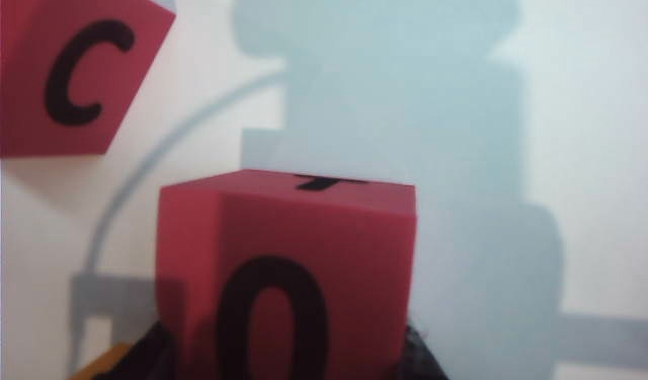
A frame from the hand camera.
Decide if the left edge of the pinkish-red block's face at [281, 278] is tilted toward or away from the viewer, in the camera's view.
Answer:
away from the viewer
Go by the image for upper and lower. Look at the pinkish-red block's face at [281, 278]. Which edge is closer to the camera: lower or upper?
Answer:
the upper edge
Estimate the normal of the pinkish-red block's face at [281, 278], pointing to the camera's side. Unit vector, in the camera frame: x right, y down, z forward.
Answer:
(-0.16, 0.16, -0.97)
